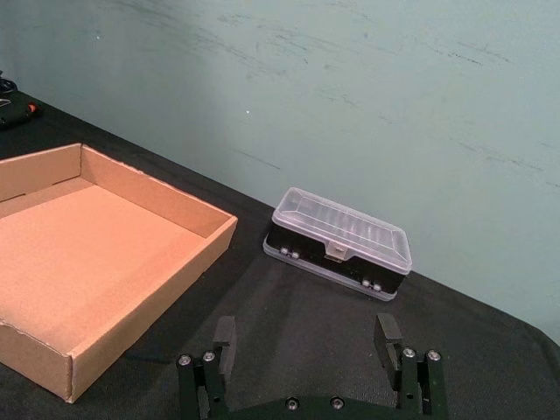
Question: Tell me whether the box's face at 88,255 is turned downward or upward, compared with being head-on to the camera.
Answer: Upward

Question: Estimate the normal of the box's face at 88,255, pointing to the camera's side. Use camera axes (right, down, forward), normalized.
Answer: x=0.31, y=-0.84, z=-0.45

